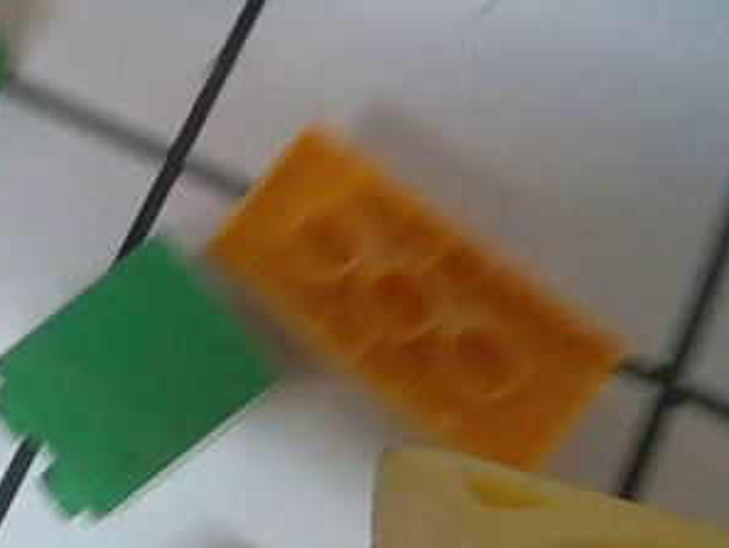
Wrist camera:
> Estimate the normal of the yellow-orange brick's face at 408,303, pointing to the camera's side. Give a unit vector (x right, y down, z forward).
[0.05, -0.15, -0.99]
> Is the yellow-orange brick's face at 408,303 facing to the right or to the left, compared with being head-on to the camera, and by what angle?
to the right by 5°
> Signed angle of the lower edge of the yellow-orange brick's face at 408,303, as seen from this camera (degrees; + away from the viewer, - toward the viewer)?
-7
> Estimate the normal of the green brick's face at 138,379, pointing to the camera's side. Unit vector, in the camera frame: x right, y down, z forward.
[0.07, -0.18, -0.98]
